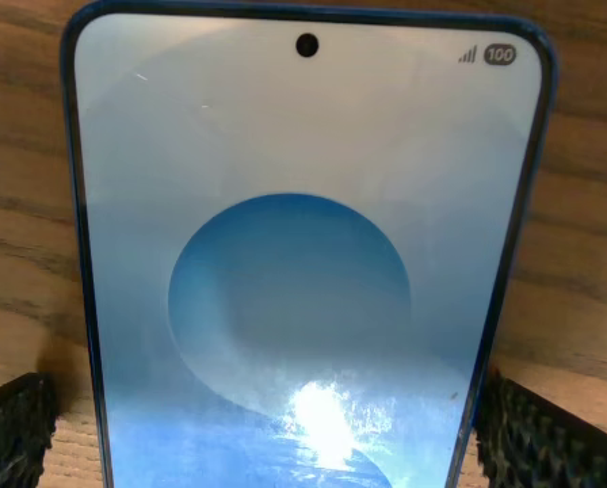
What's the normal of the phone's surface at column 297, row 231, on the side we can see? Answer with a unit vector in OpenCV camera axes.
(0.06, 0.33, -0.94)
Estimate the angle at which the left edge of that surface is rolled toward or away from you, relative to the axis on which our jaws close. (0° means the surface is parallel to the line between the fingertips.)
Away from me by 1 degree.
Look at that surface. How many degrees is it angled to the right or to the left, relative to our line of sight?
To the right by 3 degrees.
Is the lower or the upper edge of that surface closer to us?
The upper edge.
